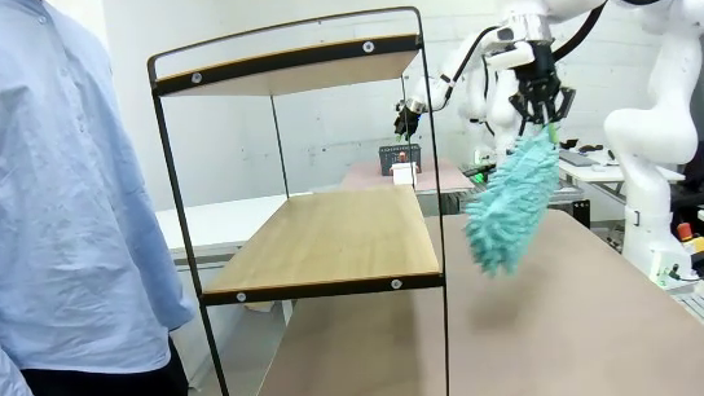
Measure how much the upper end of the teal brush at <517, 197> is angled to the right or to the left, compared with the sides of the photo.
29 degrees to the right.
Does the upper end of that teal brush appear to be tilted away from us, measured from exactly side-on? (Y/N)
Y
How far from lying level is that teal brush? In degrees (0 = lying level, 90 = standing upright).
27 degrees.
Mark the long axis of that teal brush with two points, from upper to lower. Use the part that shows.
<554, 126> and <478, 267>
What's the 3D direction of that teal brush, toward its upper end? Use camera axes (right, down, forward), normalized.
x=0.55, y=-0.63, z=0.54
